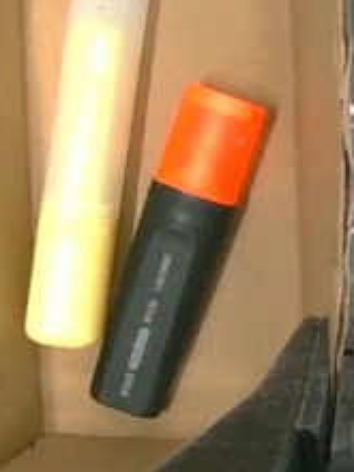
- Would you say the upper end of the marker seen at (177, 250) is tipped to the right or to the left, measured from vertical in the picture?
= right
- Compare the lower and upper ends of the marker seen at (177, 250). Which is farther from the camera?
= lower
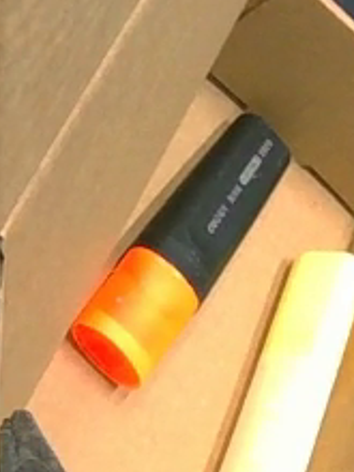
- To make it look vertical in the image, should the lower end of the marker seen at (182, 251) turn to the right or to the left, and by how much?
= turn it 36° right
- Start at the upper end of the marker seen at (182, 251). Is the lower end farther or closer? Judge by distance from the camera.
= closer
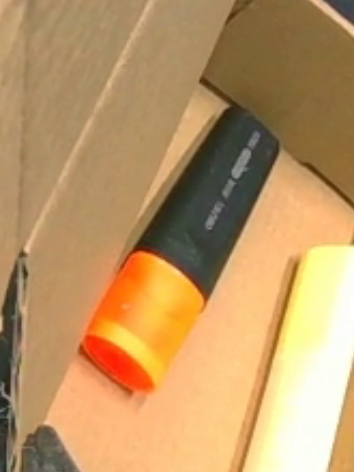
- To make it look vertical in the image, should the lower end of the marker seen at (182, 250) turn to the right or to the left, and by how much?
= turn it 29° right
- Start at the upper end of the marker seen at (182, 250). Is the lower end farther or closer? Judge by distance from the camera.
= closer
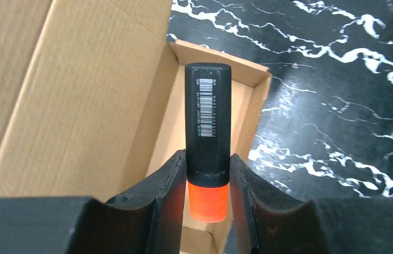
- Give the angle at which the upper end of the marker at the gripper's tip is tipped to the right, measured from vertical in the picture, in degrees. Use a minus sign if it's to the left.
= 0
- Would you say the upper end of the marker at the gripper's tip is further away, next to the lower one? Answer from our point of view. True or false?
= false
